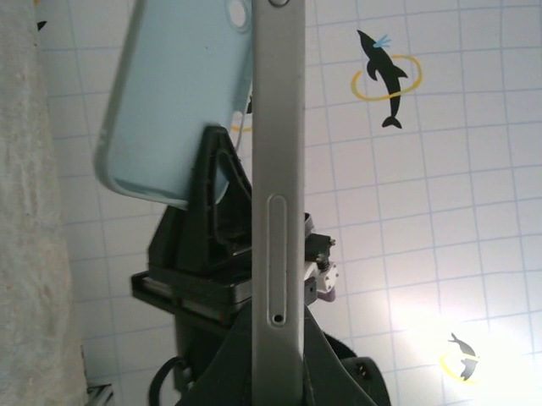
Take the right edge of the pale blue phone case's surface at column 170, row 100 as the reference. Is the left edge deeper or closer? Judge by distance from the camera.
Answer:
Closer.
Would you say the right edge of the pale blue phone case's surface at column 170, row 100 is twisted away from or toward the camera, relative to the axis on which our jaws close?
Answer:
Away from the camera.
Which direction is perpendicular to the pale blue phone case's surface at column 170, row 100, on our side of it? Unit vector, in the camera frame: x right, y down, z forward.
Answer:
x=0.85, y=0.17, z=-0.50
